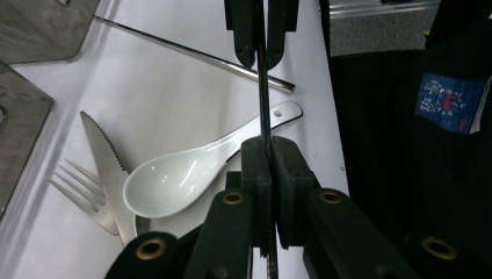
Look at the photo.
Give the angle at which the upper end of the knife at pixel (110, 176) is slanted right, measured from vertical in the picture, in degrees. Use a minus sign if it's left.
-19
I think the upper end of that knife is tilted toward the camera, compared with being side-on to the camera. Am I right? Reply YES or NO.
NO
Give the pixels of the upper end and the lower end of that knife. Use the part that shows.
(88, 110) and (133, 241)
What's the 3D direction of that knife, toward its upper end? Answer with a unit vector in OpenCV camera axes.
[-0.49, -0.79, 0.37]
